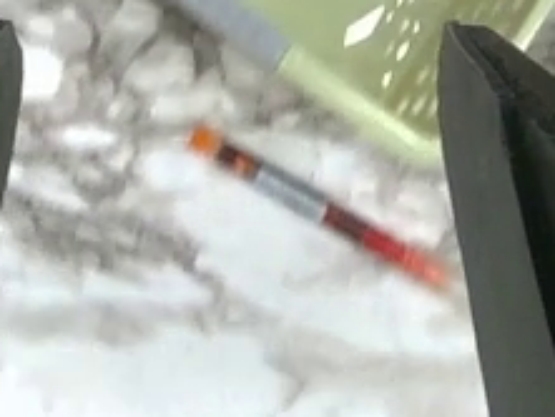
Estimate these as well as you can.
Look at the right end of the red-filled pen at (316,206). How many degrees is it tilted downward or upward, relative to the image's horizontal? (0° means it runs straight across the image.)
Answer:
30° downward
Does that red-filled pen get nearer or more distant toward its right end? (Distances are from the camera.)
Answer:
More distant
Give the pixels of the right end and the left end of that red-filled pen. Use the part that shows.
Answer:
(447,282) and (191,133)
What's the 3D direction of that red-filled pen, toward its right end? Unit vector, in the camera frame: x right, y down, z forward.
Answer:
[0.85, 0.48, 0.21]
